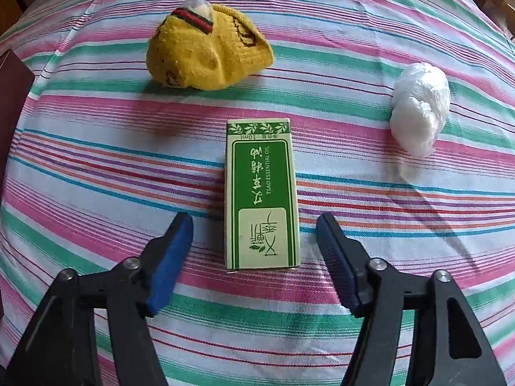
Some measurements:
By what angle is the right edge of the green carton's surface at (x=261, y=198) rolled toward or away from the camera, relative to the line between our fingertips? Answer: toward by 1°
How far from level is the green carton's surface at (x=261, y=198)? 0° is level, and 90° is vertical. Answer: 1°
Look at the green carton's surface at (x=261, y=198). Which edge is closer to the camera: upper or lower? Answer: lower
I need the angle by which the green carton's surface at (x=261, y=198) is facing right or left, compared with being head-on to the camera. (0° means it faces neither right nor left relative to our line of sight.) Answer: right by 1°
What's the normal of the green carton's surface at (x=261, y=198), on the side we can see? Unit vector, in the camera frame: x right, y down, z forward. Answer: x=0.00, y=-0.22, z=-0.98
